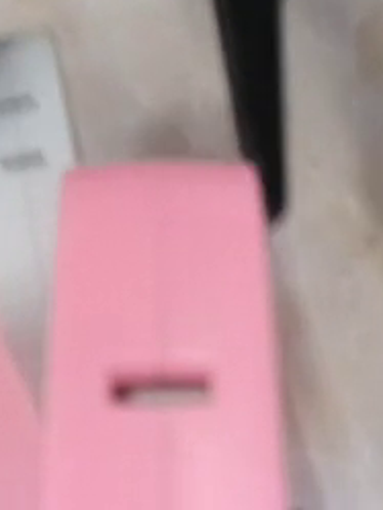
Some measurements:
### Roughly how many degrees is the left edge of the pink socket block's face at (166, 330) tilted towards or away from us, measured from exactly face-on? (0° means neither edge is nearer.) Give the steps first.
Normal (right, down, forward): x=-0.03, y=-0.54, z=-0.84
Result: 3° away

